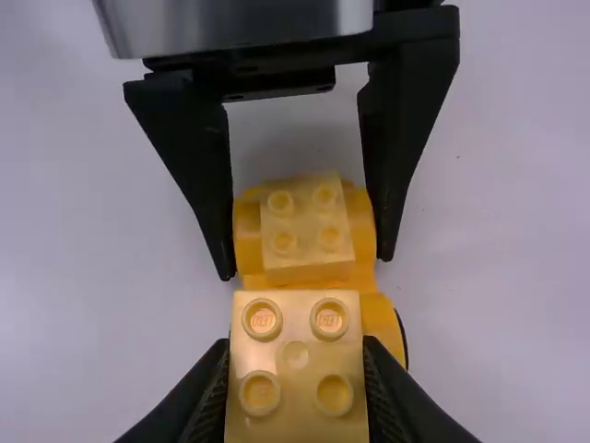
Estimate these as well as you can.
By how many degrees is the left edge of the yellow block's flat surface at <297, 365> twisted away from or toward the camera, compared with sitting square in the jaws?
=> 0 degrees
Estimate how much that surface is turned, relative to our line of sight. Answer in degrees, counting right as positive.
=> -1
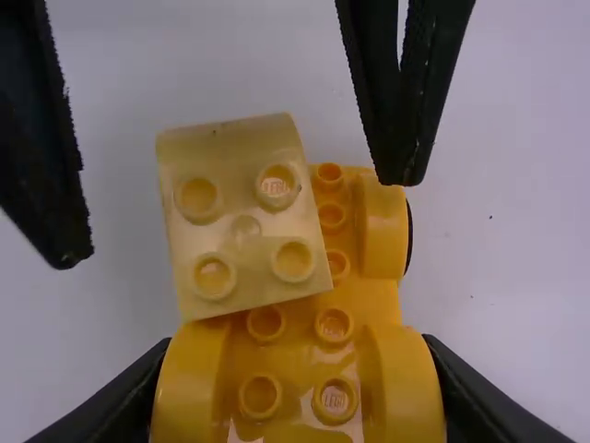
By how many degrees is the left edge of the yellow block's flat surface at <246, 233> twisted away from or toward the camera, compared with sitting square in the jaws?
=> 2 degrees toward the camera
